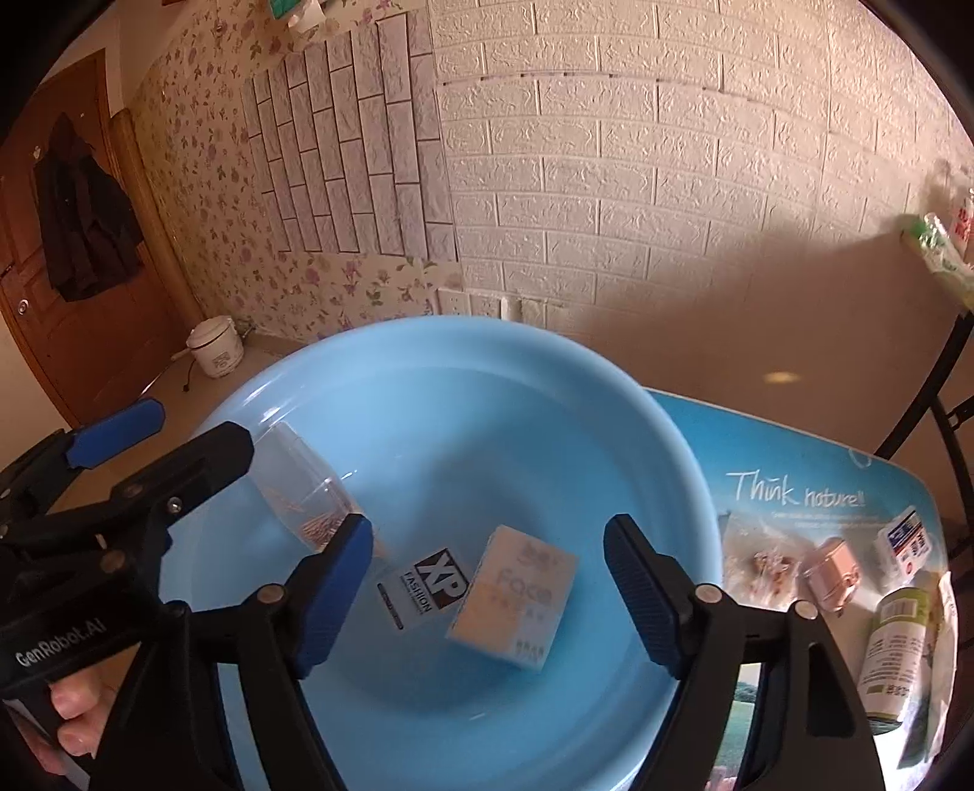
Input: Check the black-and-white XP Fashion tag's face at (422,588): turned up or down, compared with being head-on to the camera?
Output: Up
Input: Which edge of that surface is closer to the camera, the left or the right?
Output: Right
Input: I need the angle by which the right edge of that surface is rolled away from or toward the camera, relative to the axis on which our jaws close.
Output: 5° toward
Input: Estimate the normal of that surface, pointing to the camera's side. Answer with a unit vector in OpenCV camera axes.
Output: [-0.09, -0.74, -0.67]
